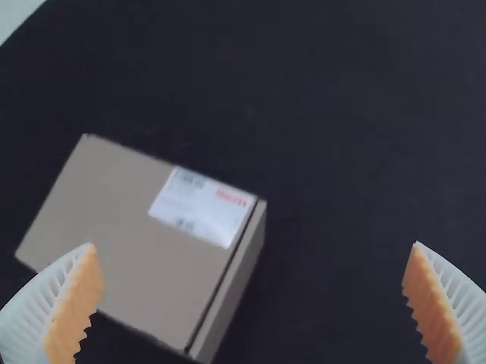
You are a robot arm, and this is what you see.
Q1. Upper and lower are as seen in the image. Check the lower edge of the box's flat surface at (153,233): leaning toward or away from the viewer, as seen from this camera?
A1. toward the viewer

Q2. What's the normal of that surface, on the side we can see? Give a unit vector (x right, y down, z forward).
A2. (-0.05, -0.45, -0.89)

